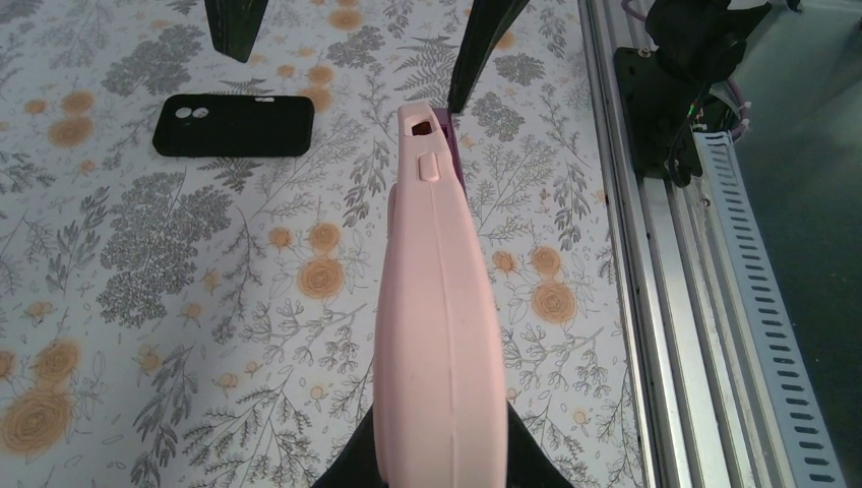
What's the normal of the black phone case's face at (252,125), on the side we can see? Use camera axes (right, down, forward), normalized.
(0.06, -0.46, -0.88)
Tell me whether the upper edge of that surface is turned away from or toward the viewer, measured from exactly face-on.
Away from the viewer.
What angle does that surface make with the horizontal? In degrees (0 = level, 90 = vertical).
1°.
